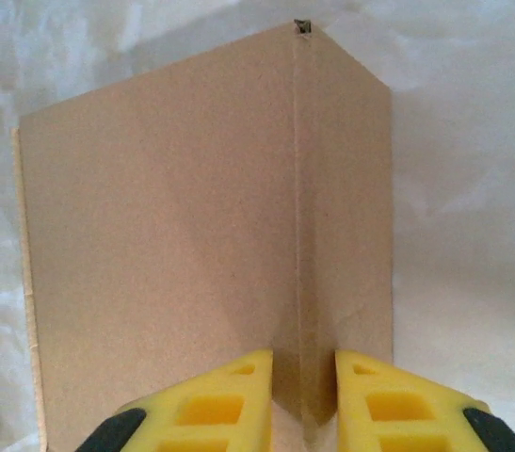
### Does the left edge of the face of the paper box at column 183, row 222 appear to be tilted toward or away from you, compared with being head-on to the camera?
Away from me.

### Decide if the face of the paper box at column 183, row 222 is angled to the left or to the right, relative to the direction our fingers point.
To the left.

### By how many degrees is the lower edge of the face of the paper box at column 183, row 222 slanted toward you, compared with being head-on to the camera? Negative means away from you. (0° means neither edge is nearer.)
-6

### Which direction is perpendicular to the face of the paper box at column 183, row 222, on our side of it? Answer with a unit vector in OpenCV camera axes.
x=-0.62, y=0.07, z=-0.78

